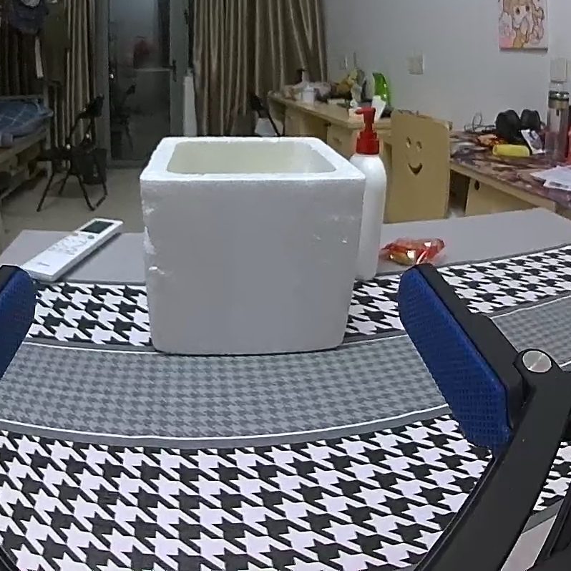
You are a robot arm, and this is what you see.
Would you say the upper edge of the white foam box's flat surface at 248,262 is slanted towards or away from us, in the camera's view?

Towards us.

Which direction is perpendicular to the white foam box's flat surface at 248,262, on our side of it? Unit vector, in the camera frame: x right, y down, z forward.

(0.16, 0.49, -0.86)

